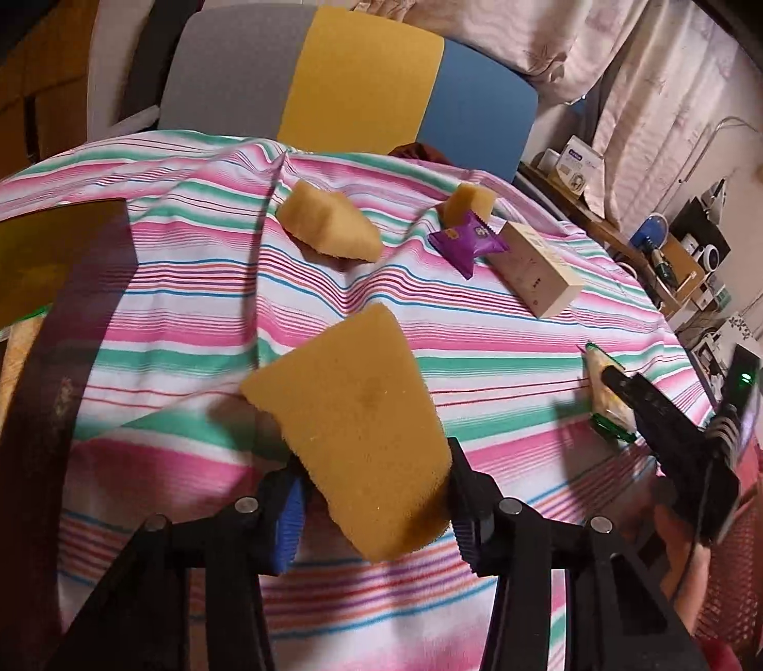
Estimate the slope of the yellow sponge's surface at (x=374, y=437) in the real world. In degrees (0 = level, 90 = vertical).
34 degrees
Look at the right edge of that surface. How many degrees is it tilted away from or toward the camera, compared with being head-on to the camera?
6 degrees away from the camera
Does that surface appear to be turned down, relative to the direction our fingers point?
no
